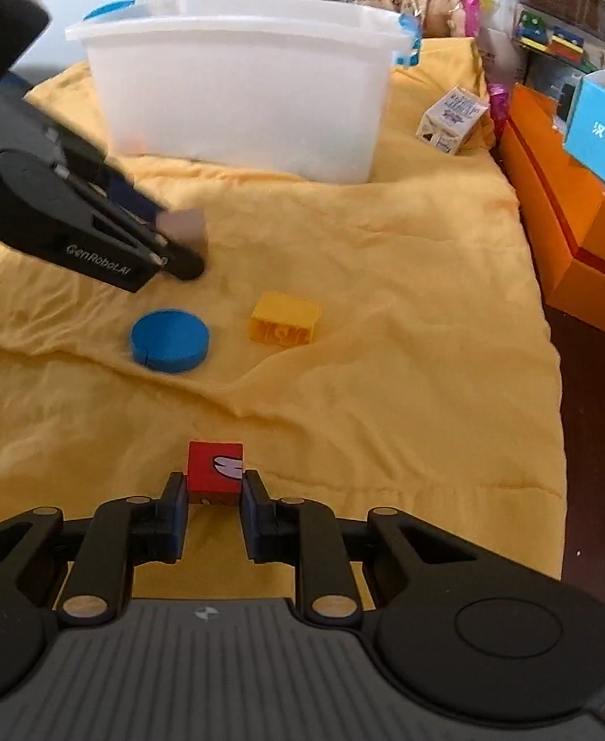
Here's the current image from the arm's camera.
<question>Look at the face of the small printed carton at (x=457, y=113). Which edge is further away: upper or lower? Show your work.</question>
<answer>Normal (right, down, forward): [0.11, -0.35, -0.93]
Result: upper</answer>
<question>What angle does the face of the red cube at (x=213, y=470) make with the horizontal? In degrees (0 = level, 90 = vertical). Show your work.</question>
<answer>Normal (right, down, forward): [0.13, -0.62, -0.77]
Up: [0.10, -0.59, -0.80]
Result: 3°</answer>
